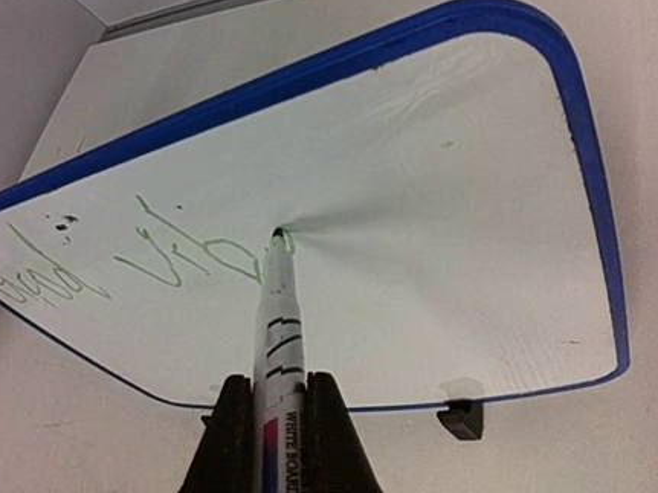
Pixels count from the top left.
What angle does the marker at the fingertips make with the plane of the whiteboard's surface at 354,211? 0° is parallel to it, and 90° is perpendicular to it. 57 degrees
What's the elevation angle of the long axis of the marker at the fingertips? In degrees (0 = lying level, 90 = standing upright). 30 degrees
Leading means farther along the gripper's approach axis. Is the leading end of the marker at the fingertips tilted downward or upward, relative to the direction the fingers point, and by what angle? downward by 12 degrees
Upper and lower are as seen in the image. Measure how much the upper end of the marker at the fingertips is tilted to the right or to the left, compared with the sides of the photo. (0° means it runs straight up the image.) 0 degrees
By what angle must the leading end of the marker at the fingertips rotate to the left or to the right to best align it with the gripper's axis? 0 degrees
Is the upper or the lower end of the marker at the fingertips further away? the upper end
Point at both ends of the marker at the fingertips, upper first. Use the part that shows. 279,229 and 279,492
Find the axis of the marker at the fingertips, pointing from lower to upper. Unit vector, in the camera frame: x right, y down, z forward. [-0.09, -0.45, 0.89]
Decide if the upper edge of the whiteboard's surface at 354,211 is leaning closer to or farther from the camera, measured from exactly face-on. closer to the camera
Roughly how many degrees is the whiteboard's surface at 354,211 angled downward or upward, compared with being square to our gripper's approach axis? downward by 19 degrees
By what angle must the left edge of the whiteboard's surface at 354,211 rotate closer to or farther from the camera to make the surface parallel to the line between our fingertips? turn it closer to the camera by 12 degrees
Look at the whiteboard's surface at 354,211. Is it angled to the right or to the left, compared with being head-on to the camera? to the left
